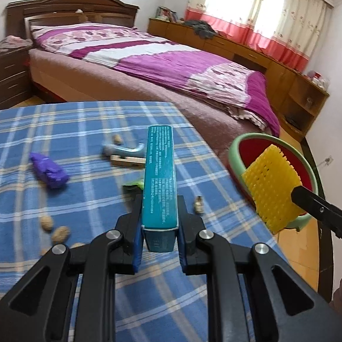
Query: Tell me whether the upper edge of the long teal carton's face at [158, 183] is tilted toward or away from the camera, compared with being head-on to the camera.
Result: Away from the camera
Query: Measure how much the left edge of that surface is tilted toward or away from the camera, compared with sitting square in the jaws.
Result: 3° away from the camera
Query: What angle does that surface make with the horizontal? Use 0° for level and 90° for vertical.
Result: 16°
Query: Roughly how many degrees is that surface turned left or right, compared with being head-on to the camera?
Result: 5° left
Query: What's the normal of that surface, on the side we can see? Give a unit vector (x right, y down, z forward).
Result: [-0.01, -0.63, -0.78]
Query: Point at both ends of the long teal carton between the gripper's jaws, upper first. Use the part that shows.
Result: [160, 125] and [160, 252]
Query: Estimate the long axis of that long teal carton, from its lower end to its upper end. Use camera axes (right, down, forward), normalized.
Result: [-0.04, -0.79, 0.62]
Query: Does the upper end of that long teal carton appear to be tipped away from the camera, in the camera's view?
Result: Yep
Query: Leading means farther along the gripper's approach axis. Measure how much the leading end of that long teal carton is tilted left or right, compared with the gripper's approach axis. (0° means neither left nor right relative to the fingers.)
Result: 0°
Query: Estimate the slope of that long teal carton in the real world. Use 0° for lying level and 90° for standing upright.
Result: 5°
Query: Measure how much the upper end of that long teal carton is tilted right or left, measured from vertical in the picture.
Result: 0°
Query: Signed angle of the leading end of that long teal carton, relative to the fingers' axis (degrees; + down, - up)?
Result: -31
